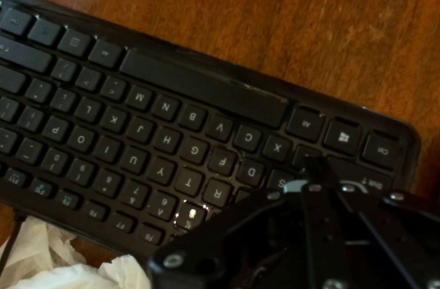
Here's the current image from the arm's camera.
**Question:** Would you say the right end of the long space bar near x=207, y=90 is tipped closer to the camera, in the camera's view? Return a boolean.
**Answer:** true

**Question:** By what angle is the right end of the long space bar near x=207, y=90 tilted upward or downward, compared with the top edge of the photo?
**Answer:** 20 degrees downward

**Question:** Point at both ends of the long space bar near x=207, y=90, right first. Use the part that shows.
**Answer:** x=282, y=118 and x=122, y=59

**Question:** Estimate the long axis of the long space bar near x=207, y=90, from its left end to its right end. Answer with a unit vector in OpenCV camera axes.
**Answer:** [0.91, 0.35, -0.24]

